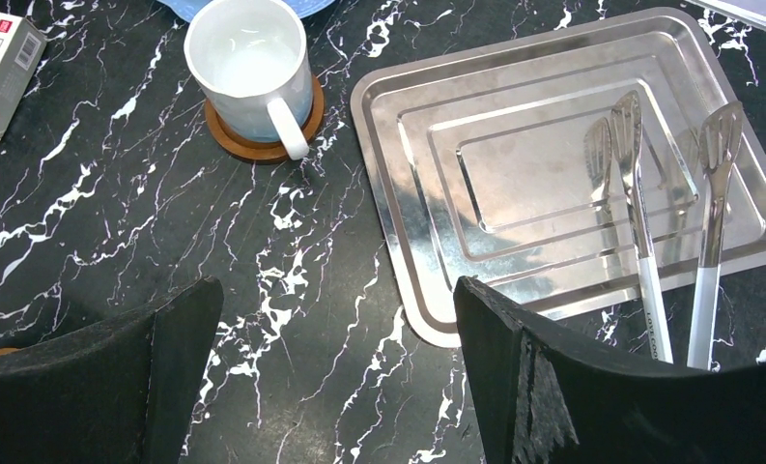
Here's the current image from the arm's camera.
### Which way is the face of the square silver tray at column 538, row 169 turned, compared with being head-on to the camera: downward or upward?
up

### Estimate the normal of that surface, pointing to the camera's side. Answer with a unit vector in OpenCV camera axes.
[0.05, -0.22, -0.97]

